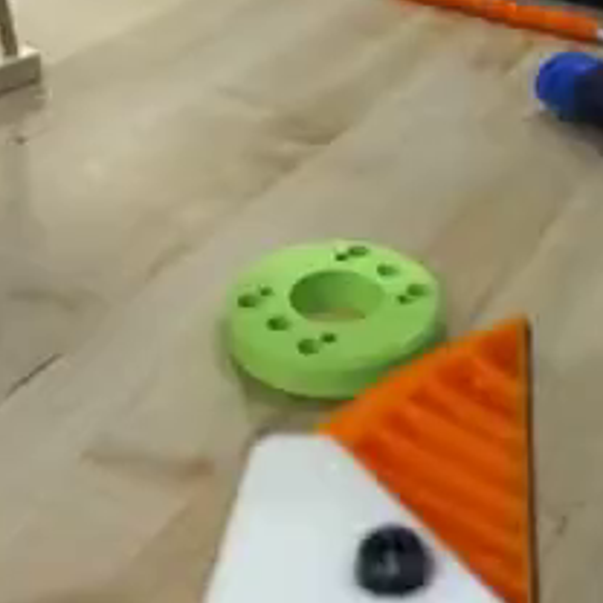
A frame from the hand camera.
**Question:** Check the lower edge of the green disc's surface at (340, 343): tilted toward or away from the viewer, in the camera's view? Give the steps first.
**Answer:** Normal (right, down, forward): [-0.04, -0.80, -0.59]
Result: toward

